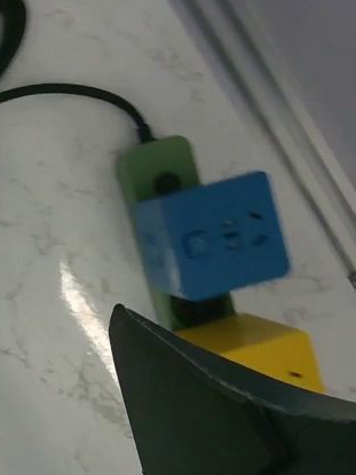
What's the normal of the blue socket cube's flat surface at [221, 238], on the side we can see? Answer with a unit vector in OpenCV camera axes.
[0.35, -0.04, -0.94]

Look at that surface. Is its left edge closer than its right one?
Yes

